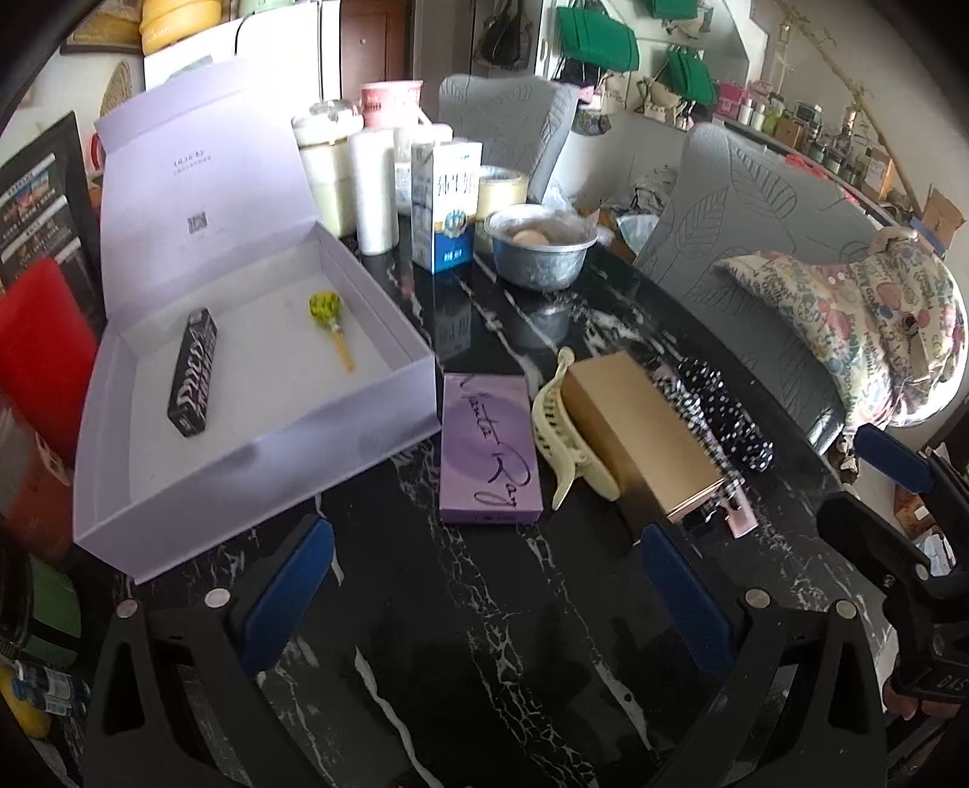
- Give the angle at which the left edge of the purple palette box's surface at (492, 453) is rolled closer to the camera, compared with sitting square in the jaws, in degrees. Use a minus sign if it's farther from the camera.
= 5
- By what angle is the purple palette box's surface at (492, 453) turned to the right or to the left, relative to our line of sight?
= 8 deg to the right
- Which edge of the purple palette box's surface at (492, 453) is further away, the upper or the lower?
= the upper edge
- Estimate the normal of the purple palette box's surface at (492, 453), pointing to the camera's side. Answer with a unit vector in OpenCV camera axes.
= x=0.10, y=-0.66, z=-0.75
